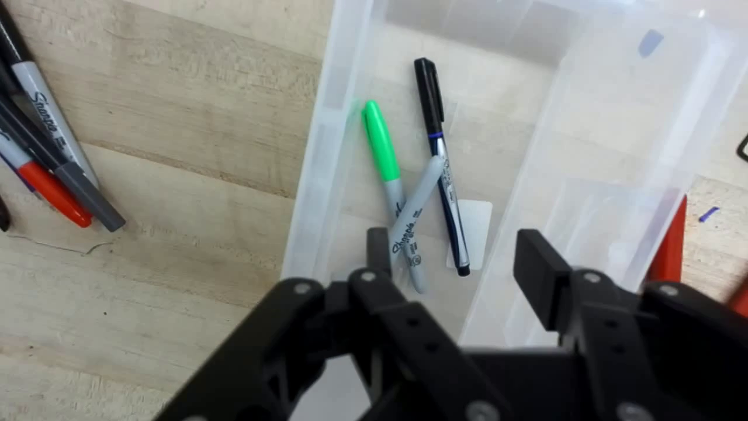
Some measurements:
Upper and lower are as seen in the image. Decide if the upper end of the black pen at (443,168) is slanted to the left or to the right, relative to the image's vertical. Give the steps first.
Ends: upper (422,57); lower (464,276)
Result: left

